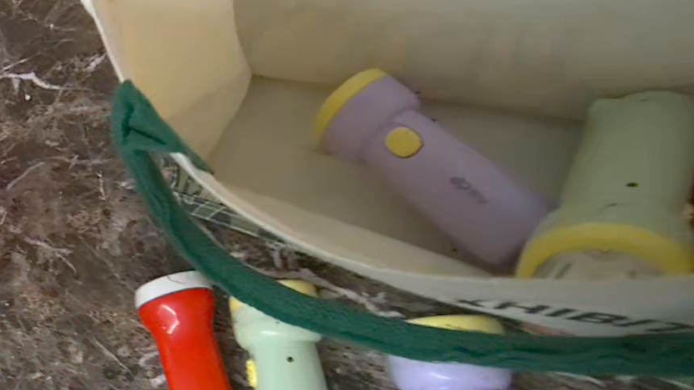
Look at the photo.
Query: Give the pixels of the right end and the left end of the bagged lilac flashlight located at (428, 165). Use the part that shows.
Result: (538, 252) and (334, 91)
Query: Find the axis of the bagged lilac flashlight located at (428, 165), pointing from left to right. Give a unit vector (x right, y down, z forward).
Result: (0.66, 0.70, -0.28)
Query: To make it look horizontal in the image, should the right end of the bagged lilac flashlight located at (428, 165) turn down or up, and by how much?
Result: Turn it up by 38°
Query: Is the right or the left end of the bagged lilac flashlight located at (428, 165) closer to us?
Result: Right
